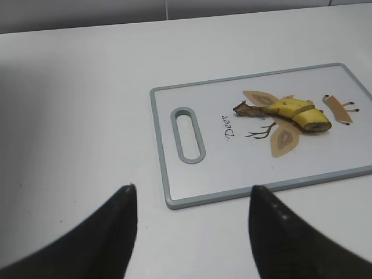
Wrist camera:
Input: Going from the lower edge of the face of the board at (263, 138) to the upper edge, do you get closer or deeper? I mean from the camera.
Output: deeper
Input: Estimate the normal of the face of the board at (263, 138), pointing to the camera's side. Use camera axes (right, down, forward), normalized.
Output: [-0.02, -0.61, -0.79]
